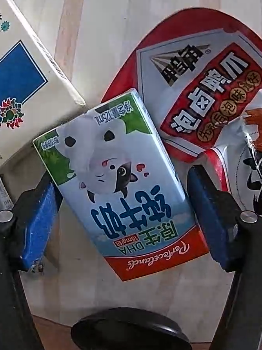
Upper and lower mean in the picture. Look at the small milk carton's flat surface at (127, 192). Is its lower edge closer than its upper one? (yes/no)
no
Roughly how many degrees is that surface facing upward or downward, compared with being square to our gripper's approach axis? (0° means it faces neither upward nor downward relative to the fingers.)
16 deg upward
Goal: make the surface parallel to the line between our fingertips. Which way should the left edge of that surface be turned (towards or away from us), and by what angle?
turn it 4 deg towards us
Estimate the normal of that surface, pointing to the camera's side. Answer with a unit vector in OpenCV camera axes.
[-0.03, 0.26, -0.97]
